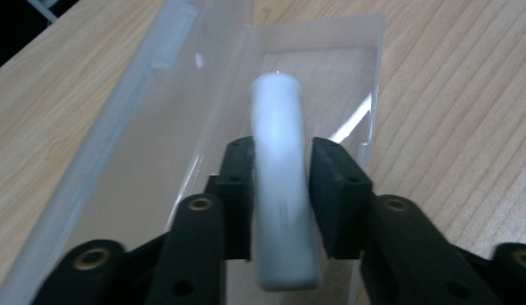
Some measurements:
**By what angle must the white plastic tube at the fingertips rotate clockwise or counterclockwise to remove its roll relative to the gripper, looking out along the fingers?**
Turn it 3 degrees CW.

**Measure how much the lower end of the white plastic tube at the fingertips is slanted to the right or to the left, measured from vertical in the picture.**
4 degrees right.

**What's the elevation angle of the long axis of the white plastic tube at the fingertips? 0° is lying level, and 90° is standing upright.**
6 degrees.

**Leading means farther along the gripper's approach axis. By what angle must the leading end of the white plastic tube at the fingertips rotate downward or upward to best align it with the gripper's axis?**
Turn it 50 degrees down.

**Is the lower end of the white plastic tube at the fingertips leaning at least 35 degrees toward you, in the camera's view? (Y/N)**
N

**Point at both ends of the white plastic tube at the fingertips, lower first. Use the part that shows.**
(289, 289) and (274, 73)

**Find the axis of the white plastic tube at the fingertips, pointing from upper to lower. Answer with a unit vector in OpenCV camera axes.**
(0.04, 0.93, -0.37)

